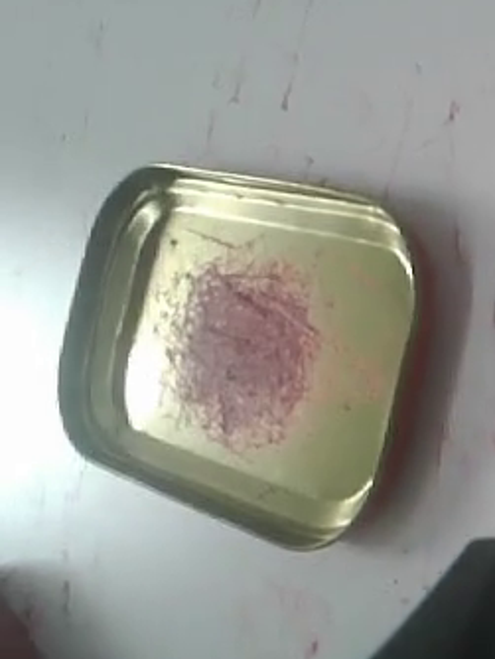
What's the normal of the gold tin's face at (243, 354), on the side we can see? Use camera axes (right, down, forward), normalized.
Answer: (-0.77, -0.19, -0.61)
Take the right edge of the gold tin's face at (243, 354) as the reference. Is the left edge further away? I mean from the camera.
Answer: yes
